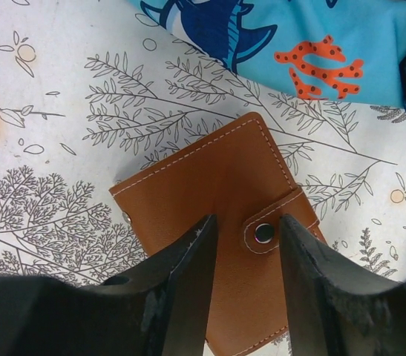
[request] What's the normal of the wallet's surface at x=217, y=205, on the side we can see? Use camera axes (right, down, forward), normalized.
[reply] (-0.04, 0.10, -0.99)
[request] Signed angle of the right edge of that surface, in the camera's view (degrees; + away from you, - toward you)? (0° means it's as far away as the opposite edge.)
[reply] 0
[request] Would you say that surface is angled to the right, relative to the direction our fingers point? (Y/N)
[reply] Y
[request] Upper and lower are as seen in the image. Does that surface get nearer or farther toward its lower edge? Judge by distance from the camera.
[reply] farther
